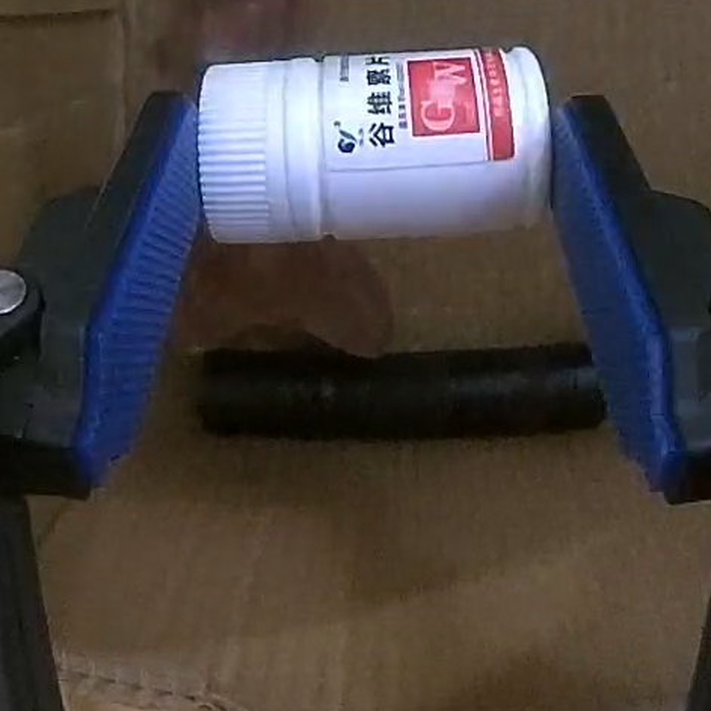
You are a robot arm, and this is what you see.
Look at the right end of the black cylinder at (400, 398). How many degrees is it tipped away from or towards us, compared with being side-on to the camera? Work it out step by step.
Ends: right (605, 383); left (195, 396)
Axis, left to right (right, down, forward): (1.00, -0.02, -0.06)
Result: 1 degree towards
